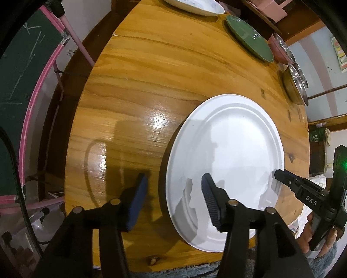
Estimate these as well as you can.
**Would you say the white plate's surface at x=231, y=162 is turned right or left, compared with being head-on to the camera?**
right

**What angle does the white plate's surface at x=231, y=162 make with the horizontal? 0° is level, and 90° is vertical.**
2 degrees

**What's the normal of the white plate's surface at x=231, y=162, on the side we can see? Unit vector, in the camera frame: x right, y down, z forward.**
(0.30, -0.09, -0.95)

